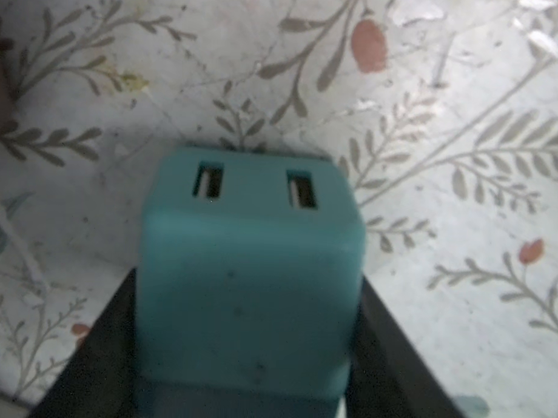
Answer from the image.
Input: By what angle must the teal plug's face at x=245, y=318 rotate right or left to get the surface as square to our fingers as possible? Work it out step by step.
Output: Normal (right, down, forward): (0.06, 0.53, -0.85)
Fingers: (-0.08, -0.72, 0.69)
Result: Turn it 2° right.
